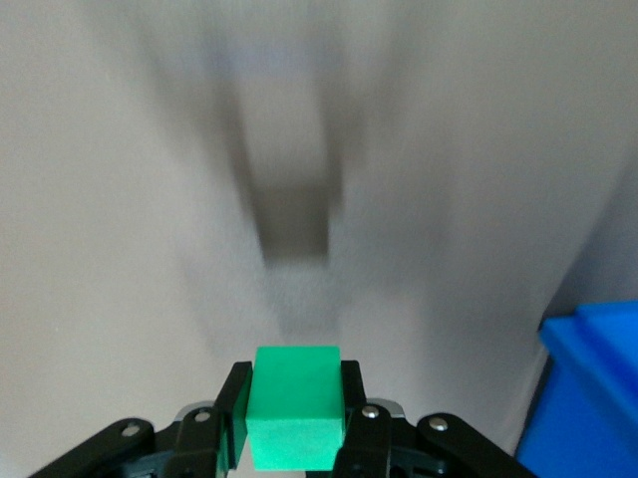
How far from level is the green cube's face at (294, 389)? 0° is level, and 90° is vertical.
89 deg

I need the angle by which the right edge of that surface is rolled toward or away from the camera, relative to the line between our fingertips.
away from the camera by 2 deg

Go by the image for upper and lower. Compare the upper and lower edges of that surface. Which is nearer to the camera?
the lower edge

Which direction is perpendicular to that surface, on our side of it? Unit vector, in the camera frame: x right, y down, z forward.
x=0.02, y=-0.87, z=-0.50

